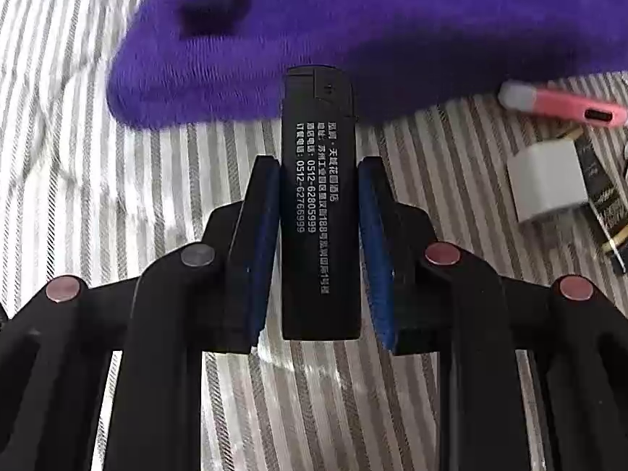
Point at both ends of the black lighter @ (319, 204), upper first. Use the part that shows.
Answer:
(314, 66) and (324, 340)
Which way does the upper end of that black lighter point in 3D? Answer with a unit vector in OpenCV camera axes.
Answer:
x=-0.03, y=-0.99, z=0.10
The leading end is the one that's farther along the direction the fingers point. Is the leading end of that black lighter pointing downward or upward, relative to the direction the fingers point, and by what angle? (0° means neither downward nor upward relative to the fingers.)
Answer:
Upward by 45°.
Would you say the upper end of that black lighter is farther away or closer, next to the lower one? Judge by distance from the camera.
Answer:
Farther away.
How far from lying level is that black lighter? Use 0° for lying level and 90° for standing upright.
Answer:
3°.
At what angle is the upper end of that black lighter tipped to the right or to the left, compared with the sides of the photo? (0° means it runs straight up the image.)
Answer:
To the left by 2°.
